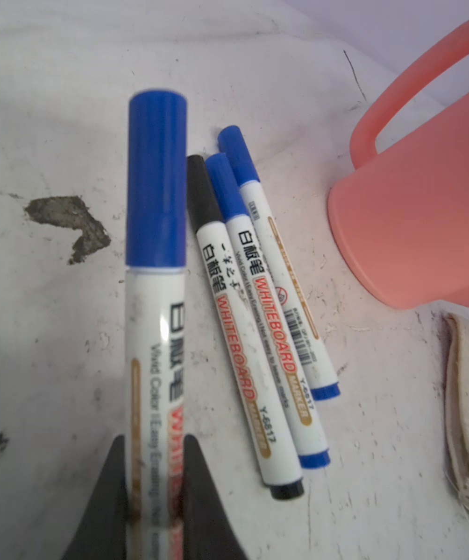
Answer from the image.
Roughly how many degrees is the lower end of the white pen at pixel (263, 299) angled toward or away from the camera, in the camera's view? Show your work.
Ends: lower (319, 467); upper (215, 154)
Axis, upper to lower (right, down, forward): (0.30, 0.93, -0.23)
Result: toward by 11°
